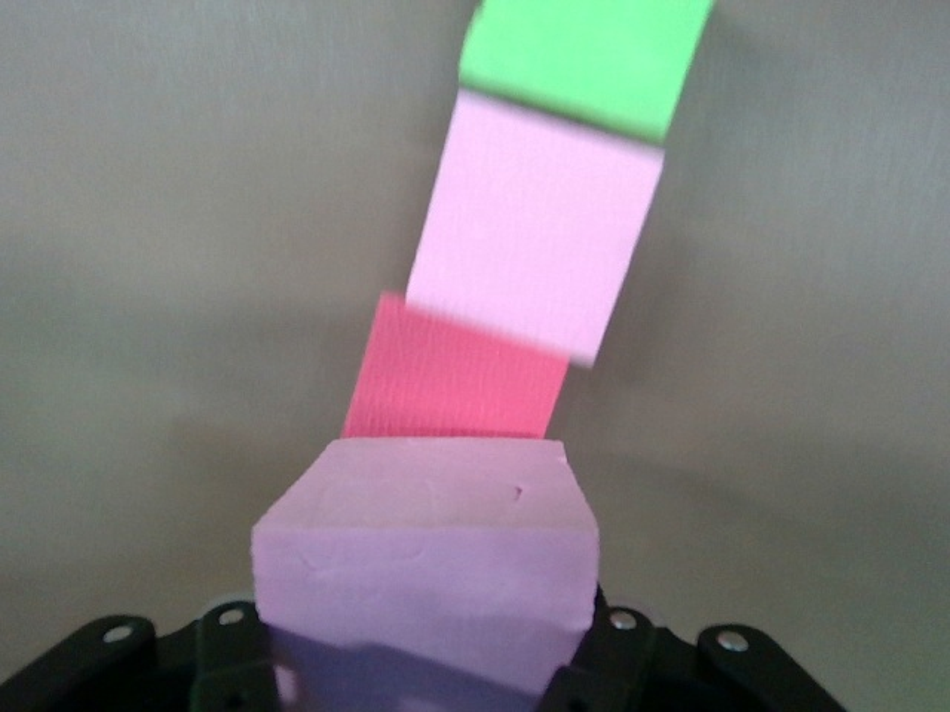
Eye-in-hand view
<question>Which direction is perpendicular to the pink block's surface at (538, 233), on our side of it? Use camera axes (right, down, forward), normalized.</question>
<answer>[-0.07, 0.24, -0.97]</answer>
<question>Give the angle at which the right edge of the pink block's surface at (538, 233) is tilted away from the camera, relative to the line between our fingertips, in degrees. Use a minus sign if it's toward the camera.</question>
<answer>-3</answer>
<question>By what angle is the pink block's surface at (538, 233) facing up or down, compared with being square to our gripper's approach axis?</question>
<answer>10° down.</answer>
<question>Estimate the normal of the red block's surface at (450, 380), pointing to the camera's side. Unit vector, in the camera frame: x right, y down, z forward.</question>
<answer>[-0.07, 0.17, -0.98]</answer>
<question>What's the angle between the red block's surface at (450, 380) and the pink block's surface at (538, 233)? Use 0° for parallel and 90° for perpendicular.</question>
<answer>4°.</answer>
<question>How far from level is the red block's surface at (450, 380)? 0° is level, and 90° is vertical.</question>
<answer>3°.</answer>
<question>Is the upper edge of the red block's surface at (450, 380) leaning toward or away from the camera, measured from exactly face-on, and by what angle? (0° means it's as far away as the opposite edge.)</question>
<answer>13° toward.</answer>
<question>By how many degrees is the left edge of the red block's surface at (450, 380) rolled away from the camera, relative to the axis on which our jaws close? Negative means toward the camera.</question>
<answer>3</answer>
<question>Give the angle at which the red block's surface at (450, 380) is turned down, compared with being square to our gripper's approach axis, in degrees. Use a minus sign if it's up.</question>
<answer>6</answer>
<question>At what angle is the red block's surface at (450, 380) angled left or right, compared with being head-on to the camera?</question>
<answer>6° left.</answer>
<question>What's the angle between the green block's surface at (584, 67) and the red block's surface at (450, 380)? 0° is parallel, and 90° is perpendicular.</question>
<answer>5°.</answer>
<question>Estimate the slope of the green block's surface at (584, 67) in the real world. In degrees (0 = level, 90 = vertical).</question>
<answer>4°.</answer>
